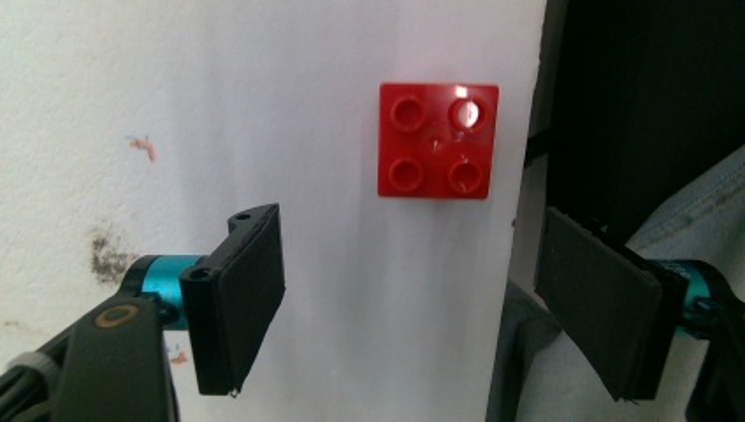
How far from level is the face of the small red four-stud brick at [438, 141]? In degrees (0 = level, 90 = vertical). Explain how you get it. Normal (right, down, forward): (-0.03, 0.29, -0.96)
Up: (-0.07, 0.28, -0.96)
Result: 2 degrees
